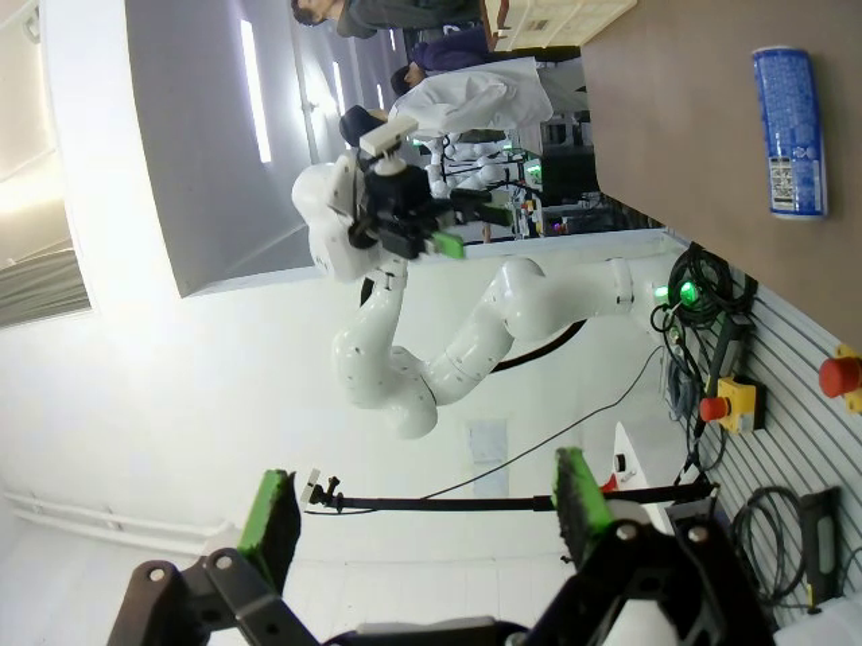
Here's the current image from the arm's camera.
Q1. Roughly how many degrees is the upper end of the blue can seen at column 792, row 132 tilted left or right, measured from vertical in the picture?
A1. 5° left

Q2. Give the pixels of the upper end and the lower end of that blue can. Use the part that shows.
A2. column 780, row 47 and column 796, row 217

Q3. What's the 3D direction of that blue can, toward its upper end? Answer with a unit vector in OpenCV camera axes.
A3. [-0.15, -0.94, -0.30]

